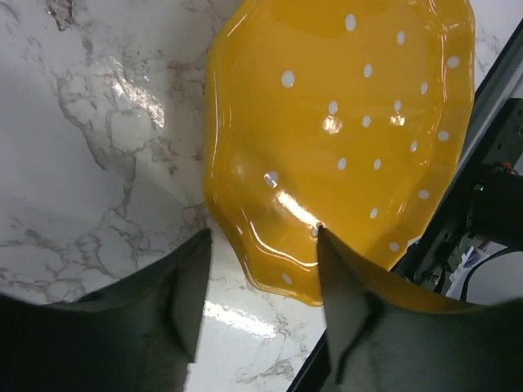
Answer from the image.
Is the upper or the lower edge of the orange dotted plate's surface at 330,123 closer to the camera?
Upper.
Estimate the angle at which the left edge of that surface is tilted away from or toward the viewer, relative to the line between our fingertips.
Toward by 33 deg.
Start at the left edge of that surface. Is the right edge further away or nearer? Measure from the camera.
Further away.
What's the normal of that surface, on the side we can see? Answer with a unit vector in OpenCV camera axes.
(0.53, 0.29, -0.80)
